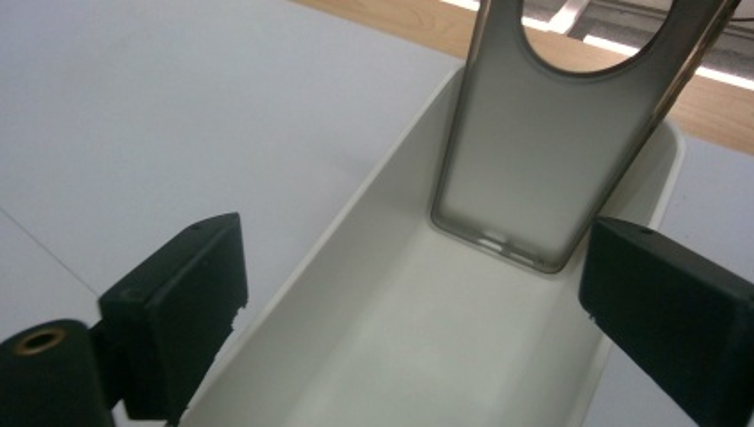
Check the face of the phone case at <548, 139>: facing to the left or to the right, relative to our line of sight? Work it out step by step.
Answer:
Normal (right, down, forward): [-0.49, 0.55, -0.67]
Result: left
